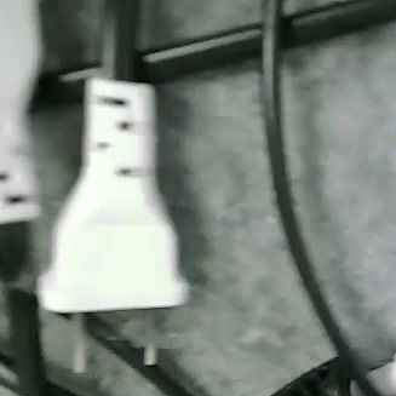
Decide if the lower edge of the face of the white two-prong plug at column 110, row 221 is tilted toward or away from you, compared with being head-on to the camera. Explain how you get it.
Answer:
Normal (right, down, forward): [-0.04, 0.21, -0.98]
Result: away from me
